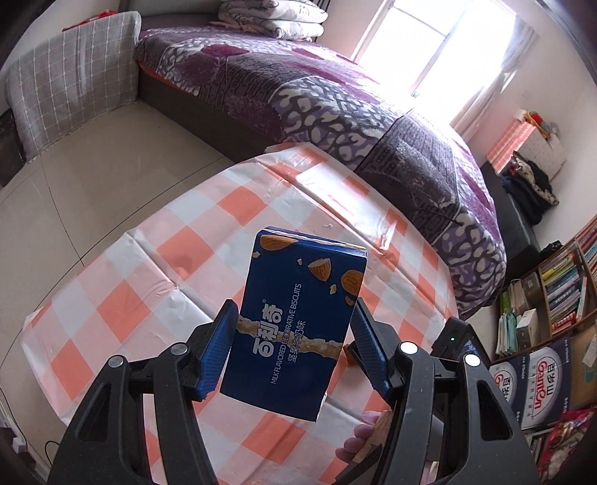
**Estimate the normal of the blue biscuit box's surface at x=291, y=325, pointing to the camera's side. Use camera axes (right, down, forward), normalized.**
(-0.09, -0.12, -0.99)

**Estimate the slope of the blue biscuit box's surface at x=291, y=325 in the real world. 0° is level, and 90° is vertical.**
36 deg

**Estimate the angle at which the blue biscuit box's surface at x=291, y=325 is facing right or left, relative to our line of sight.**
left by 7 deg

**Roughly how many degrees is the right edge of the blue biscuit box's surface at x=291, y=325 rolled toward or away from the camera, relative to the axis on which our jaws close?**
toward by 7 deg

